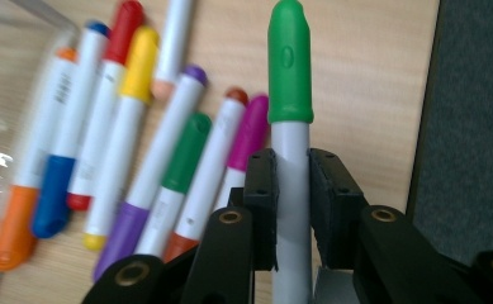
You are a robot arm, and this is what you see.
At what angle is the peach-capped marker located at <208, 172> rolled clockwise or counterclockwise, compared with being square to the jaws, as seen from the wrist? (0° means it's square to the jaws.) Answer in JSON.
{"direction": "CW", "degrees": 19}
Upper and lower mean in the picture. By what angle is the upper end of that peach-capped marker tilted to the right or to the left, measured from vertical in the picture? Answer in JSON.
{"direction": "right", "degrees": 20}
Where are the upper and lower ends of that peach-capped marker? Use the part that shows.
<238, 88> and <176, 263>
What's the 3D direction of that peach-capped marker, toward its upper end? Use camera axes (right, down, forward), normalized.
(0.31, -0.94, 0.15)
